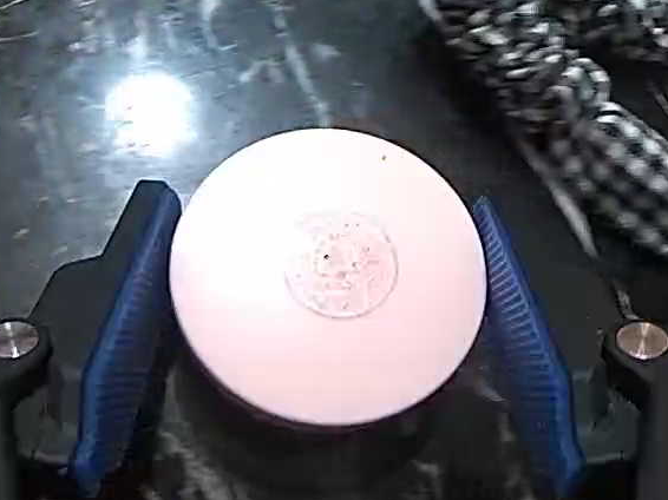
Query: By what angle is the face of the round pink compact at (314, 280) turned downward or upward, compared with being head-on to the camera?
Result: Upward by 14 degrees.
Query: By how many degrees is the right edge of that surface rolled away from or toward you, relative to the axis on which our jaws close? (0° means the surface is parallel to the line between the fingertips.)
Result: Away from me by 6 degrees.
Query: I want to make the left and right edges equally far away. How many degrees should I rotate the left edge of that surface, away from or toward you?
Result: Turn it away from me by 7 degrees.
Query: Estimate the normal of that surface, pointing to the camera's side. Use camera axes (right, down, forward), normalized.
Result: x=0.14, y=-0.28, z=-0.95
